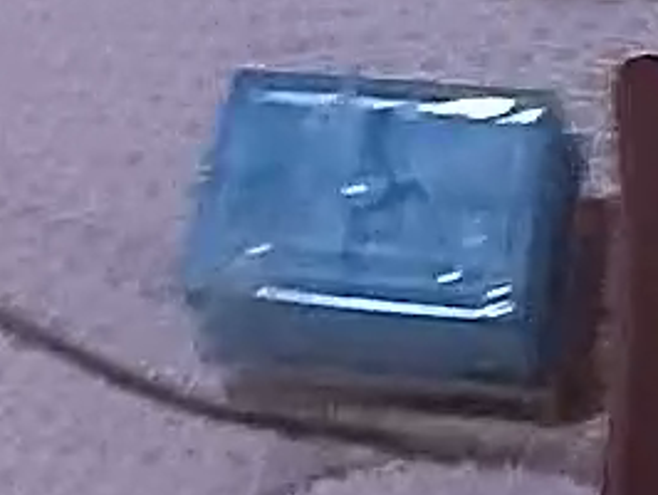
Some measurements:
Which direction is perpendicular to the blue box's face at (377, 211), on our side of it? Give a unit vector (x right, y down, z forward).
(-0.29, -0.41, -0.86)
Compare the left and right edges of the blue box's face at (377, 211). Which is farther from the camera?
The left edge
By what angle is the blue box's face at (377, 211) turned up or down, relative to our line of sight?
27° up
